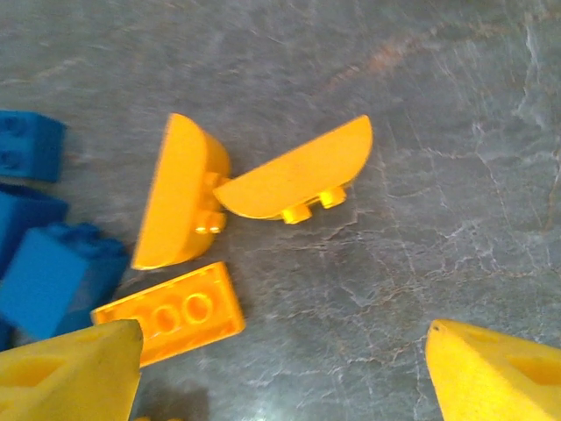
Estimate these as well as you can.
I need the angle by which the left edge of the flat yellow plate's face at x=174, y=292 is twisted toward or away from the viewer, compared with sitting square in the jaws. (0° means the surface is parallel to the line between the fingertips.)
away by 8°
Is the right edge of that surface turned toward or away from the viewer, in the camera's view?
toward
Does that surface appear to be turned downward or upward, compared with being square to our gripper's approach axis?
up
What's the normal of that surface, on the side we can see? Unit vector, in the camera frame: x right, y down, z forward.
(-0.14, -0.02, -0.99)
